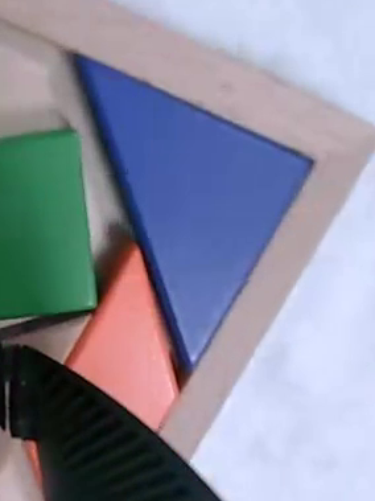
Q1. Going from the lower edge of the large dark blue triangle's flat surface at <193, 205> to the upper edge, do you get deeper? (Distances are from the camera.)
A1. no

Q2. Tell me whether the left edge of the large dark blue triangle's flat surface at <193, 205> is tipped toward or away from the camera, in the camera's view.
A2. toward

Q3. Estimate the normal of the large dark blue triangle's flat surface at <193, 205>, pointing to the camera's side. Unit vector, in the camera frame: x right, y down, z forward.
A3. (0.22, 0.24, -0.95)

